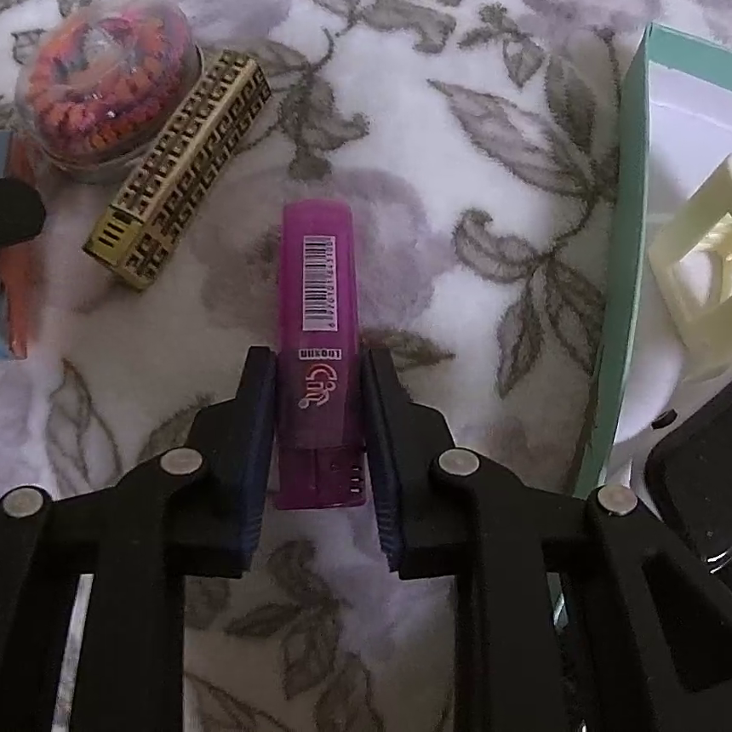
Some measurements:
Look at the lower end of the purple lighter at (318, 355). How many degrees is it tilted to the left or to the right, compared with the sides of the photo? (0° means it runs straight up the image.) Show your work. Ends: lower (316, 509); upper (319, 200)
Result: to the left by 1 degree
